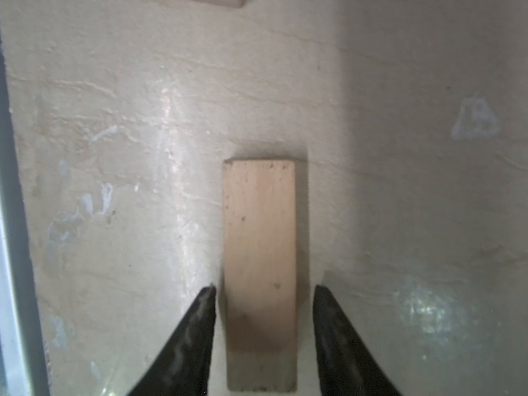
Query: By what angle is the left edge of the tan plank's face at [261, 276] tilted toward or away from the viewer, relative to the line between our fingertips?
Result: 3° away
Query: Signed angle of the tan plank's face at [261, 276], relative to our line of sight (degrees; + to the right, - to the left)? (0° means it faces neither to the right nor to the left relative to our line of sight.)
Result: -3
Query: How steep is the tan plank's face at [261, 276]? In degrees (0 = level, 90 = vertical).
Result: 0°
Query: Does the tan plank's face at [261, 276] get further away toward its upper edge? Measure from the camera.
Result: nope
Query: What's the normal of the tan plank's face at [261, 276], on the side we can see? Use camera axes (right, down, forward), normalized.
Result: x=-0.04, y=0.20, z=-0.98
